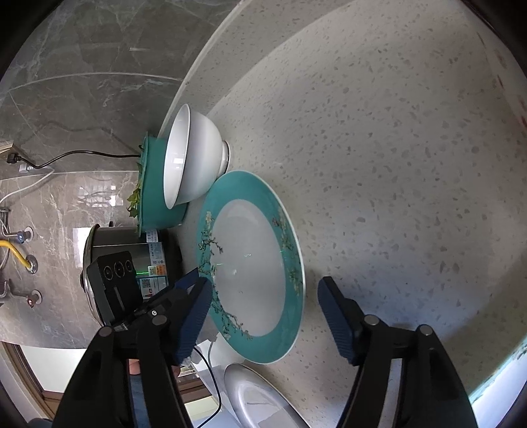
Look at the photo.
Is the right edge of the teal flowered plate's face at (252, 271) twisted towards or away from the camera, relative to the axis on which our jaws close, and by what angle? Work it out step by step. Normal (right, down, forward): (-0.77, -0.03, -0.64)
Line between the fingertips: (1.00, 0.00, 0.00)
Result: 50° towards
